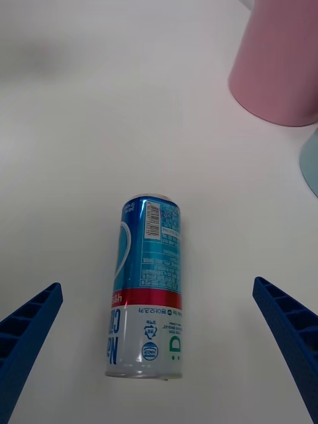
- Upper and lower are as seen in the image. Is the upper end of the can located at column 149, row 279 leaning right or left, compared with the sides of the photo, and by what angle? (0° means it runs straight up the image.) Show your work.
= Ends: upper column 152, row 194; lower column 145, row 378
Result: 2° right
